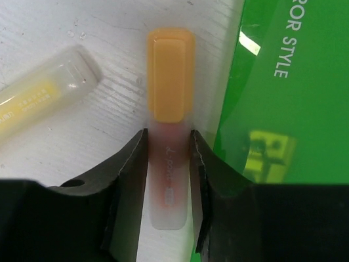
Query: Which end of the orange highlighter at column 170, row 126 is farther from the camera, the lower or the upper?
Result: lower
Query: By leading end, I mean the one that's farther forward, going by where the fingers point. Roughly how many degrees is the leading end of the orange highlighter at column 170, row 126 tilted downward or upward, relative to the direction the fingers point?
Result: up by 61°
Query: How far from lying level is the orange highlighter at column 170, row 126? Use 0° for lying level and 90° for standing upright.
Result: 2°
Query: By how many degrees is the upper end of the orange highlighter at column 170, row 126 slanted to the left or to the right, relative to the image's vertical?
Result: right by 1°
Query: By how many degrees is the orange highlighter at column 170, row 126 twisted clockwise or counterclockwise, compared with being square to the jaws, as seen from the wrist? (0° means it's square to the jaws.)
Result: CW by 1°
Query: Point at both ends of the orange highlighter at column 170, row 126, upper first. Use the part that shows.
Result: column 171, row 28 and column 169, row 229
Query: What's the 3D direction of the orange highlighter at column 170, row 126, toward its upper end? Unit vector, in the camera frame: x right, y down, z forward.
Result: [0.01, -0.89, -0.45]
